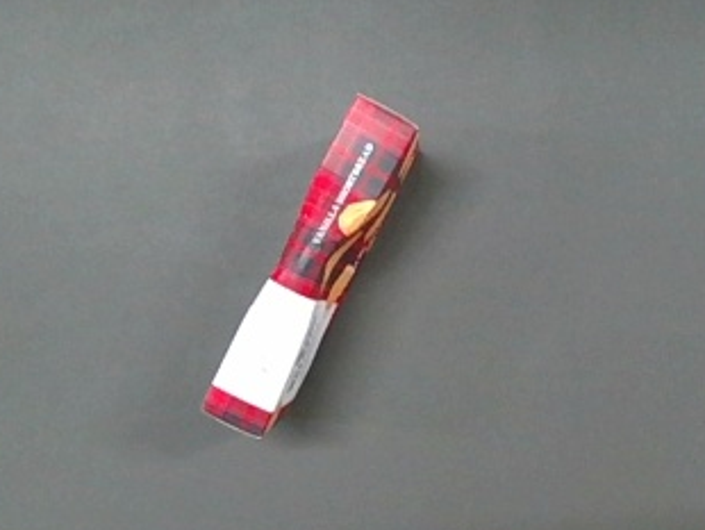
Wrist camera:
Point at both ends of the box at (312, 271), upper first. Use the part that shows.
(393, 111) and (235, 427)
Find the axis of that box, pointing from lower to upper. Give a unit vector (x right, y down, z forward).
x=0.45, y=-0.89, z=0.03
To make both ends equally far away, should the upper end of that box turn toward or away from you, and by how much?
0 deg
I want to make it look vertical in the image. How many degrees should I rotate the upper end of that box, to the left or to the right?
turn it to the left by 27 deg
